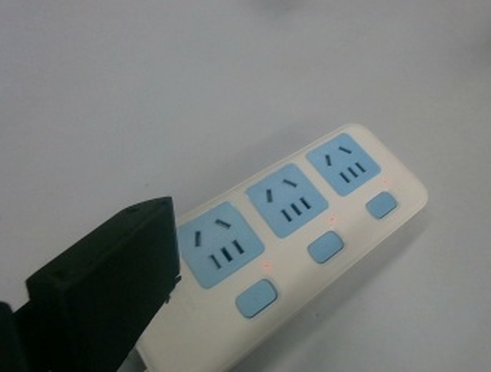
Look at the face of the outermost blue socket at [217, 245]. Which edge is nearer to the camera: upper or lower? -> lower
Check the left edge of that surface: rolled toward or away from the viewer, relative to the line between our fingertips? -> toward
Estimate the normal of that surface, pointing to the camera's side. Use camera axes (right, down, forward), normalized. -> x=0.01, y=-0.46, z=-0.89
